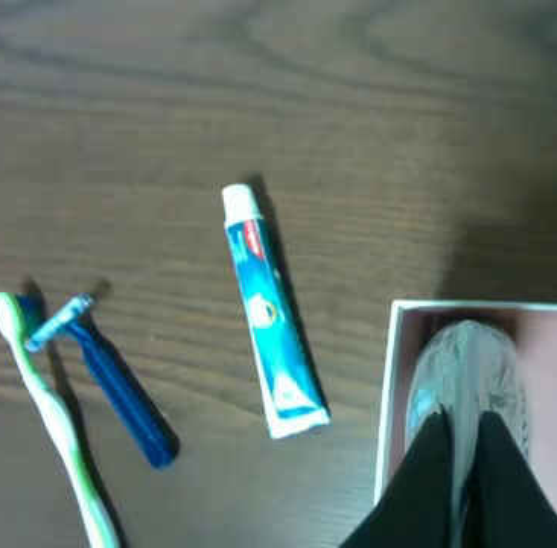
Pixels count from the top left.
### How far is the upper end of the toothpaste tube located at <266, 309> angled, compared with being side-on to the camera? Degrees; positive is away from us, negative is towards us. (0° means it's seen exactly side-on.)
6

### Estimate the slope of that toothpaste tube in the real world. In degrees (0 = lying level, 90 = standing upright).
5 degrees

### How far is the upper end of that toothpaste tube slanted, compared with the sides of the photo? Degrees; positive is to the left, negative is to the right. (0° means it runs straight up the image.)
15

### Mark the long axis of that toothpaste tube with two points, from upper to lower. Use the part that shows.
<234, 184> and <299, 432>

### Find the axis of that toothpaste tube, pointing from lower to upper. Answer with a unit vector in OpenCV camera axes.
(-0.24, -0.96, 0.16)

